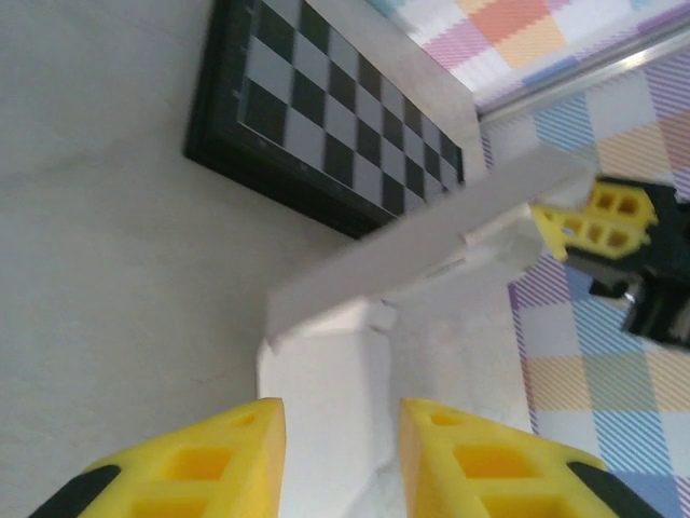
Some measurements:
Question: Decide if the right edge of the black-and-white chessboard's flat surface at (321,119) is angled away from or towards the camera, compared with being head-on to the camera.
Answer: Away from the camera.

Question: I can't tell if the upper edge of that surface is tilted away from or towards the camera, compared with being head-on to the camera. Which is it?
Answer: Away from the camera.

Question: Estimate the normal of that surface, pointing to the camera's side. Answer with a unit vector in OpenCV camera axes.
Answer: (0.75, -0.20, -0.63)

